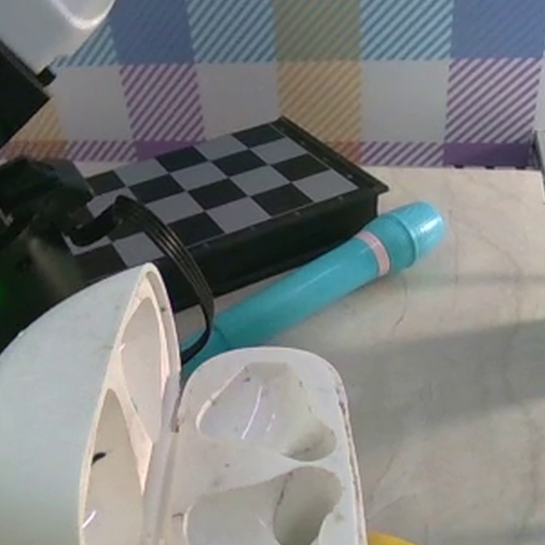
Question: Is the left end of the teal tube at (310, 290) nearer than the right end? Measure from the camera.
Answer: yes

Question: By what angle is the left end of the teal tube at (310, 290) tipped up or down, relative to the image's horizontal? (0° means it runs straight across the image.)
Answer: 29 degrees down

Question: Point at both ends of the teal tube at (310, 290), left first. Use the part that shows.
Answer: (181, 362) and (442, 217)

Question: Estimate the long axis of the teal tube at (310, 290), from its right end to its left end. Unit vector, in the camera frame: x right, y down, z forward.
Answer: x=-0.81, y=0.43, z=-0.39

